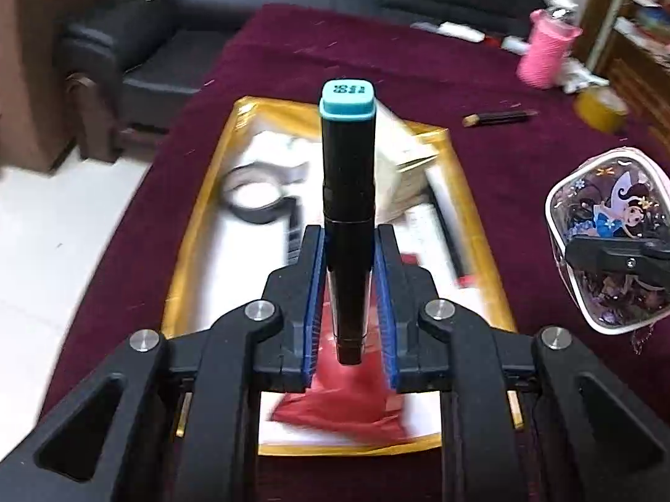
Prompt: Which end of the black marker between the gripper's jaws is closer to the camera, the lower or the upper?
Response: the upper end

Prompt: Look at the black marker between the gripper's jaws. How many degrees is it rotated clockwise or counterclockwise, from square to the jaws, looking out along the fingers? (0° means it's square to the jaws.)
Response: 1 degree counterclockwise

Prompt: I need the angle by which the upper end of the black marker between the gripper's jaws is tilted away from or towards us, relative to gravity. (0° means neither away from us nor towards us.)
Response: 9 degrees away from us

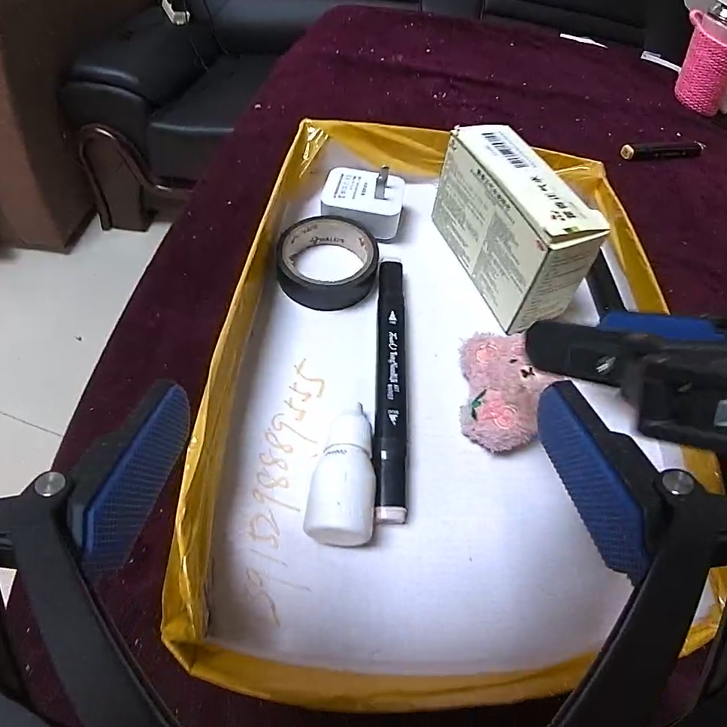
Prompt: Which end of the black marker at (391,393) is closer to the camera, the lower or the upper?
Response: the lower end

